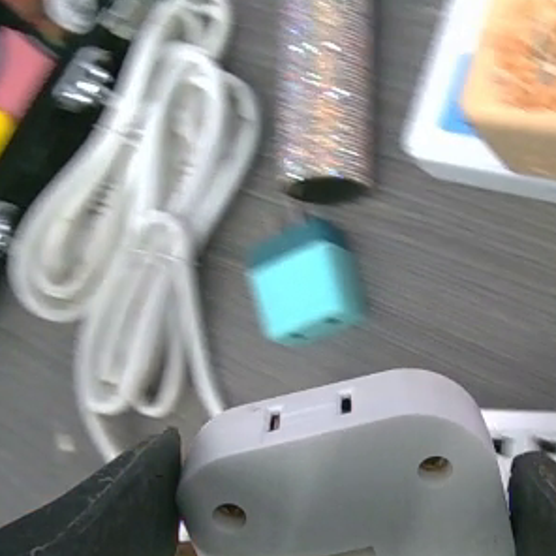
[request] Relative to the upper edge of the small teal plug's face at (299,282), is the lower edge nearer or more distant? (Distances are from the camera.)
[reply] nearer
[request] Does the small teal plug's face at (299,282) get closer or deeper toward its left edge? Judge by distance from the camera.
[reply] deeper
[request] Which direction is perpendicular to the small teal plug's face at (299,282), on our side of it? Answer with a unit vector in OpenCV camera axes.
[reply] x=-0.48, y=-0.19, z=-0.86
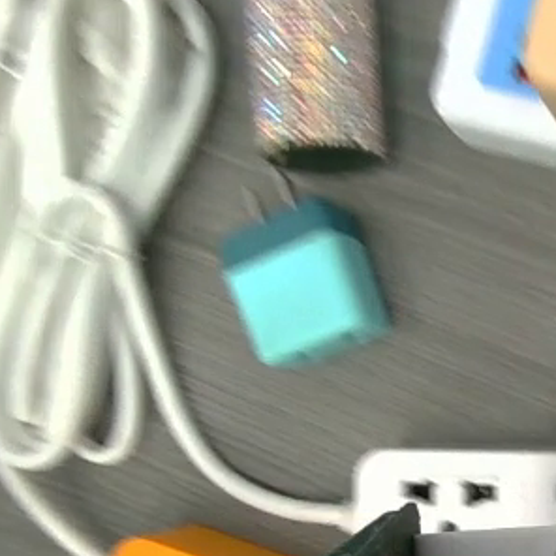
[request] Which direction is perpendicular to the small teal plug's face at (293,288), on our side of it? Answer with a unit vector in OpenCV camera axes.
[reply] x=-0.47, y=-0.10, z=-0.88
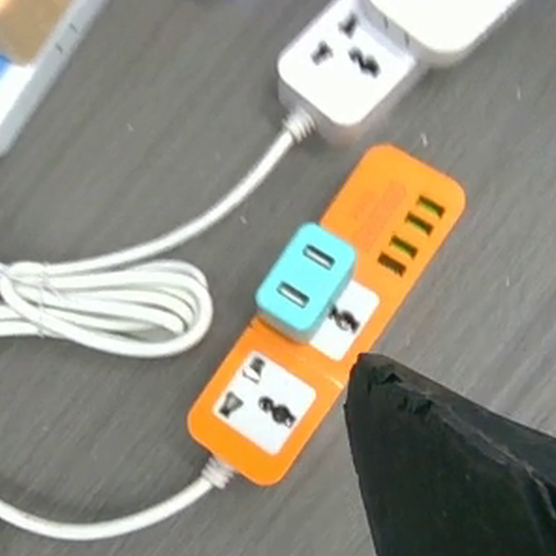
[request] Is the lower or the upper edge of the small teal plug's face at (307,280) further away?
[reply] upper
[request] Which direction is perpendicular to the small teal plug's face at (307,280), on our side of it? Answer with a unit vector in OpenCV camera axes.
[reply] x=-0.04, y=-0.19, z=-0.98
